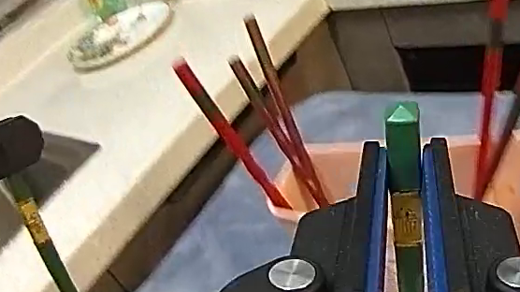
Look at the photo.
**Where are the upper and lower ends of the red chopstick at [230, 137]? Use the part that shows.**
[175, 61] and [288, 211]

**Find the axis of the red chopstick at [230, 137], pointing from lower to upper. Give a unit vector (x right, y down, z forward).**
(-0.53, -0.72, -0.46)

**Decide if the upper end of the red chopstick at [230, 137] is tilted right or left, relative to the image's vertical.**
Left.

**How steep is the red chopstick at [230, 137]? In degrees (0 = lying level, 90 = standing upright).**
81°.

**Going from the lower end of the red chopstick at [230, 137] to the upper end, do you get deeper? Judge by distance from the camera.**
No.

